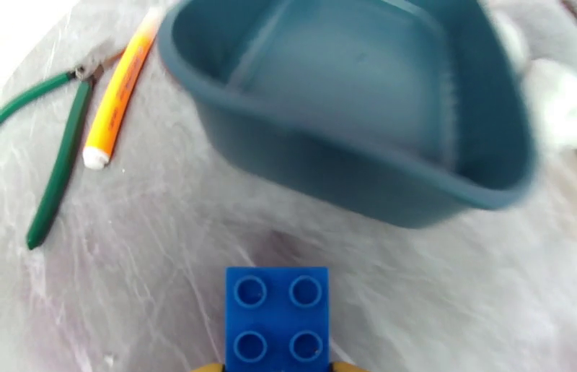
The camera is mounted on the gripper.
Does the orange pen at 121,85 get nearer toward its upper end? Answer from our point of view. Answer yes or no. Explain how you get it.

Ends: upper 159,7; lower 93,169
Axis, lower to upper (right, down, forward): x=-0.02, y=-0.90, z=0.43
Result: no

